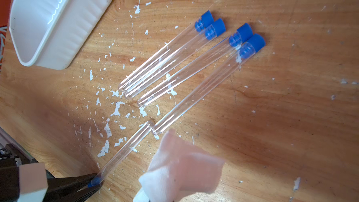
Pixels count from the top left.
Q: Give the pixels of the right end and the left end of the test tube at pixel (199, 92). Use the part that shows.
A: (262, 37) and (153, 133)
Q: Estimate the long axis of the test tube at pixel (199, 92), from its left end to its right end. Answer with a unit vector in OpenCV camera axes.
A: x=0.75, y=-0.64, z=-0.16
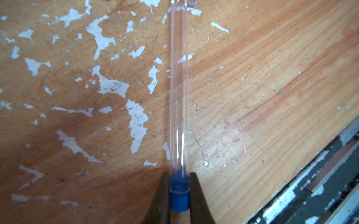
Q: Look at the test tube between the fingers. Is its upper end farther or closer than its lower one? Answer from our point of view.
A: Farther
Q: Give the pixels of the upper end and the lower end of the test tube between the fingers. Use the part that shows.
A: (178, 0) and (181, 212)
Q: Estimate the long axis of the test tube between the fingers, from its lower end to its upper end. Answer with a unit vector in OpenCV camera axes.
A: x=-0.01, y=-1.00, z=0.09
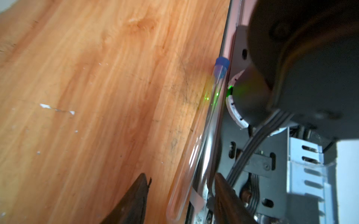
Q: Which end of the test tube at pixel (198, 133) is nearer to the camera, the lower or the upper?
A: Lower
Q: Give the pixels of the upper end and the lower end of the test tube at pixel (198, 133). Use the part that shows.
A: (223, 57) and (170, 223)
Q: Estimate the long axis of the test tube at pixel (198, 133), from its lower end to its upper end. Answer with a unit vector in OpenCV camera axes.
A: x=0.36, y=-0.90, z=0.24
